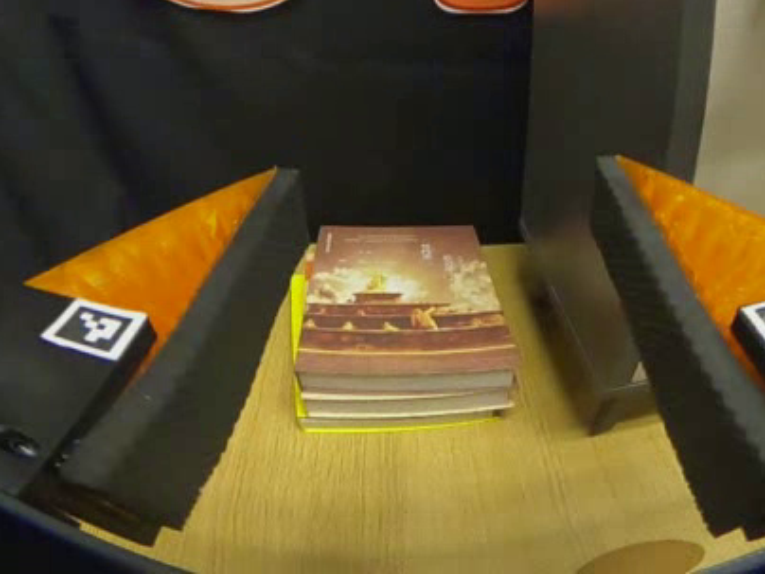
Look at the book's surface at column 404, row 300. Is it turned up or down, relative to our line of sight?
up

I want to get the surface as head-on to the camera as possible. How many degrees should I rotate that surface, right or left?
turn it left by 2 deg

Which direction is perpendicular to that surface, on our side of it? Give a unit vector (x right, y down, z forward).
[0.02, -0.75, -0.66]

